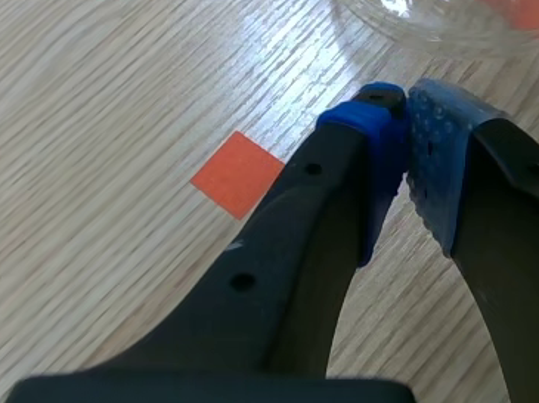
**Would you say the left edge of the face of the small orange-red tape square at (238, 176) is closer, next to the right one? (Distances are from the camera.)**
No

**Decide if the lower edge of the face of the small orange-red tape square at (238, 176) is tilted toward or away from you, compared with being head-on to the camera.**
Toward

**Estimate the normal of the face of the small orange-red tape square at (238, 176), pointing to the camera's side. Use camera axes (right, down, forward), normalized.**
(-0.21, -0.27, -0.94)

